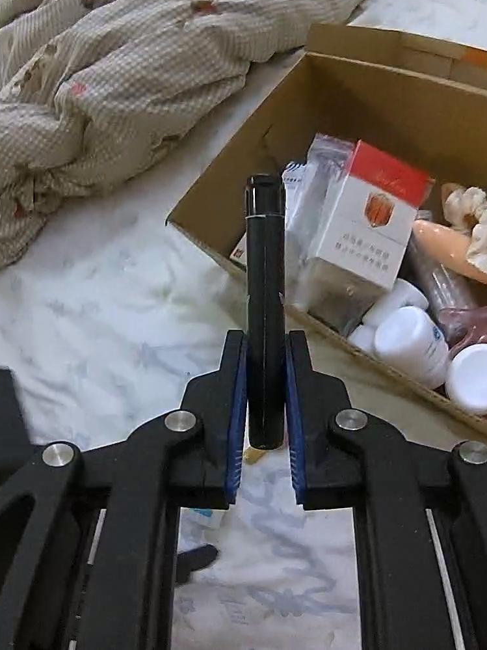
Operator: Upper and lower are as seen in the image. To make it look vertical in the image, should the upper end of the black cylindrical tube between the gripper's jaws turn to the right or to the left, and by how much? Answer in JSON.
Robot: {"turn": "none", "degrees": 0}
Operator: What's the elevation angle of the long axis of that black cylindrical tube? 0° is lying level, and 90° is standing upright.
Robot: 28 degrees
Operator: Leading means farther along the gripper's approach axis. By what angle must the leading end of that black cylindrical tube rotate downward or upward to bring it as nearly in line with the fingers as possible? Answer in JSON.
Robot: {"turn": "down", "degrees": 70}
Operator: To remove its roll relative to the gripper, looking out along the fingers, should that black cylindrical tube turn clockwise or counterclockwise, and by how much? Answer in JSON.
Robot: {"turn": "none", "degrees": 0}
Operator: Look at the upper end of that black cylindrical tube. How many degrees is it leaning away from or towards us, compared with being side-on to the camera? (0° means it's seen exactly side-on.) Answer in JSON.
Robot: {"direction": "towards", "degrees": 6}
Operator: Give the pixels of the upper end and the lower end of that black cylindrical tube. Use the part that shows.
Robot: (267, 175) and (267, 449)
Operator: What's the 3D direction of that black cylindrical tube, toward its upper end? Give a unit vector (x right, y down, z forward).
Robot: (0.00, -0.99, -0.13)
